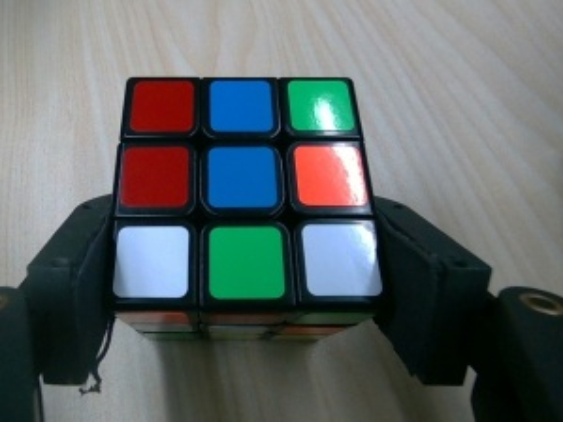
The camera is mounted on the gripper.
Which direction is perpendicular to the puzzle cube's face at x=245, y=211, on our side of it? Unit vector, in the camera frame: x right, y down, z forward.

[0.16, -0.34, -0.93]

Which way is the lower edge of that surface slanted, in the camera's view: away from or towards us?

Towards

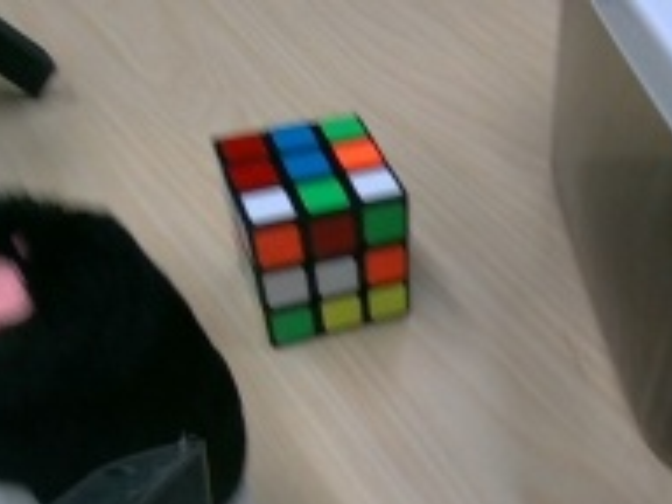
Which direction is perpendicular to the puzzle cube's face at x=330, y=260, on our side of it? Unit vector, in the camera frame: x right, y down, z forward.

[0.26, 0.58, -0.77]

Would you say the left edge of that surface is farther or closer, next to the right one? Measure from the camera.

Closer

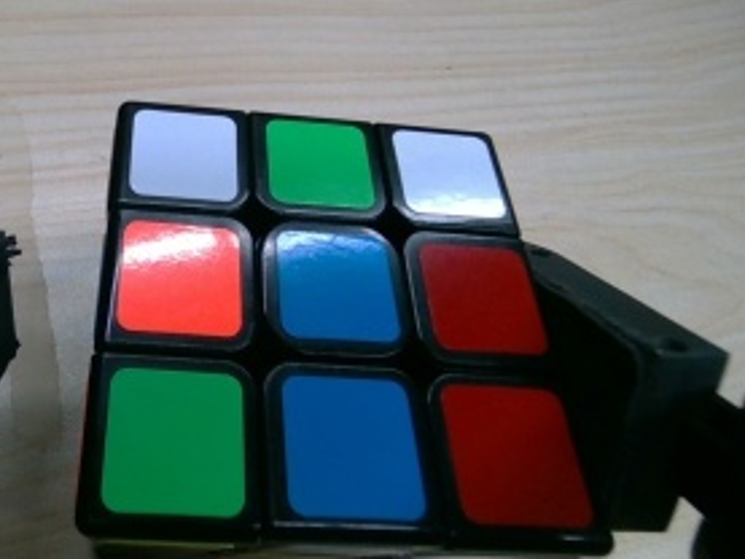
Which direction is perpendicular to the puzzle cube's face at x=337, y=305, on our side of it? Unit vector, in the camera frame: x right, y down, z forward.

[0.35, -0.41, -0.84]

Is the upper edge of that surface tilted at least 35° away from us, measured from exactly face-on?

No

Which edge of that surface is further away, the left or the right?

Right

